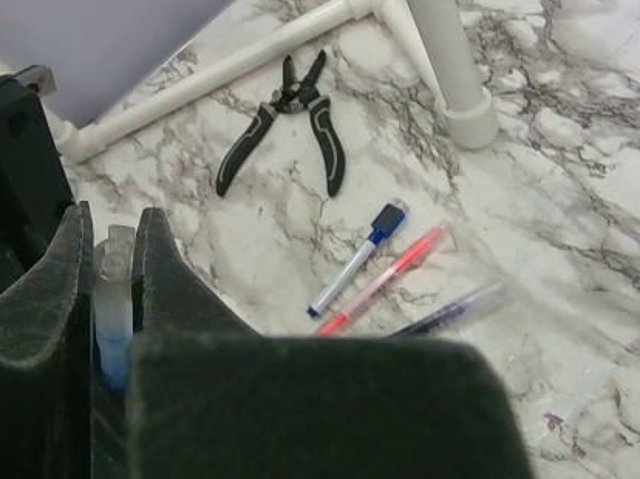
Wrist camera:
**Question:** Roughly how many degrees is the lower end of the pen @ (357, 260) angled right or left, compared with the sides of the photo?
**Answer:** left by 39 degrees

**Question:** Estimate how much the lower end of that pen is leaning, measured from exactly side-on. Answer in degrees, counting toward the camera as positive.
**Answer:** 7

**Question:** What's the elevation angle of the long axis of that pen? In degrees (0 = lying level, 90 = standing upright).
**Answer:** 3 degrees

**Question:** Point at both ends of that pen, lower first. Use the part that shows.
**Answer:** (311, 316) and (403, 203)

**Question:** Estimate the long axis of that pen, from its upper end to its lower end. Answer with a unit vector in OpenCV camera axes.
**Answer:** [-0.62, 0.78, -0.11]

